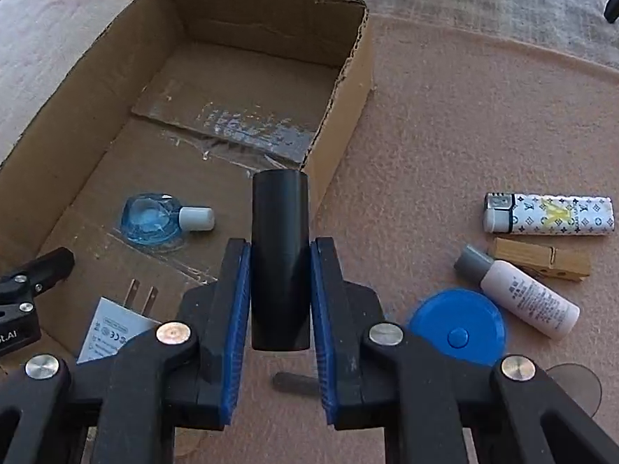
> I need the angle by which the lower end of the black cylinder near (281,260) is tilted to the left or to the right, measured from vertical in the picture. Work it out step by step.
Ends: lower (282,351); upper (279,168)
Result: Right by 1°.
